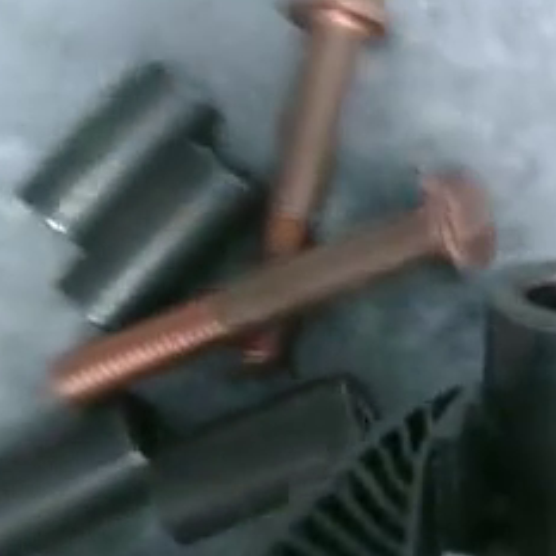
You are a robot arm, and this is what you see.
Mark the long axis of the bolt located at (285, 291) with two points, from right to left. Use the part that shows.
(490, 206) and (51, 387)

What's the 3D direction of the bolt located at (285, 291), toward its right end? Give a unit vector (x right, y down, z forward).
[0.91, -0.39, -0.12]

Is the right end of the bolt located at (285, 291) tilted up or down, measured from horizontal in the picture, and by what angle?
22° up

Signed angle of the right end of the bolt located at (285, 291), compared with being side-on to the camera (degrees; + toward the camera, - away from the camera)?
7

